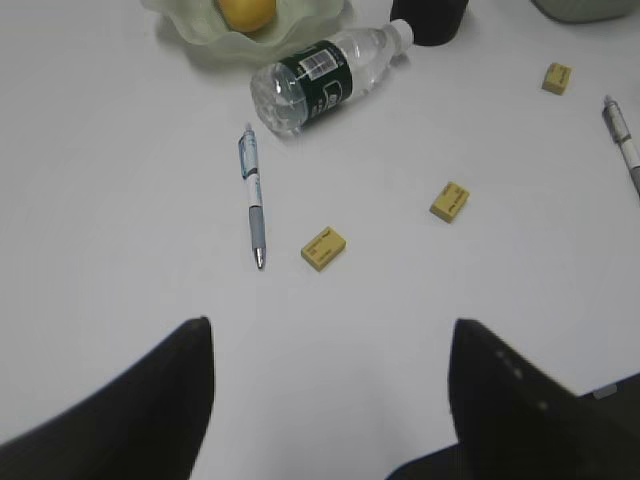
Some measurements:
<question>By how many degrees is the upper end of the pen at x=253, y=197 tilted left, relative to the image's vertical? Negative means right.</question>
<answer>7</answer>
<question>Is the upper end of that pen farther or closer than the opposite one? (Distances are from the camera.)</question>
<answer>Farther.</answer>
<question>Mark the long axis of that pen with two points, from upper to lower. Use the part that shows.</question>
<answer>x=245, y=123 and x=262, y=269</answer>
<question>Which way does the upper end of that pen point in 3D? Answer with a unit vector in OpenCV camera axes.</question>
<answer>x=-0.16, y=-0.87, z=0.47</answer>
